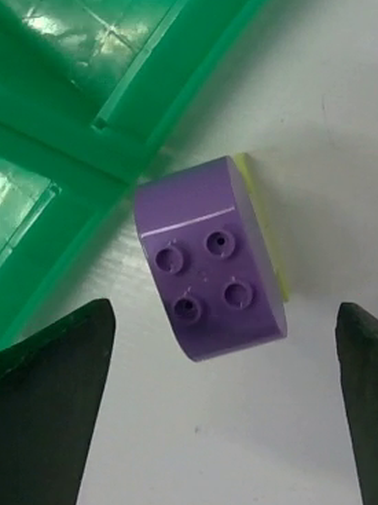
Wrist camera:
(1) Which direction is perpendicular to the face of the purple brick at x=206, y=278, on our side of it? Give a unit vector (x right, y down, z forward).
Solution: x=-0.13, y=0.23, z=-0.96
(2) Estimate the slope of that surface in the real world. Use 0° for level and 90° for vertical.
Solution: 3 degrees
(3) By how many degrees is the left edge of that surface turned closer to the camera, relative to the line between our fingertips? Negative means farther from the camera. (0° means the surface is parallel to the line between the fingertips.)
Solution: -2
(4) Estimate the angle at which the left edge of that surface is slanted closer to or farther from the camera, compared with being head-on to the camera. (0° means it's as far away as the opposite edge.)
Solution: 6 degrees farther
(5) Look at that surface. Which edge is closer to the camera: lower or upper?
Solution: upper
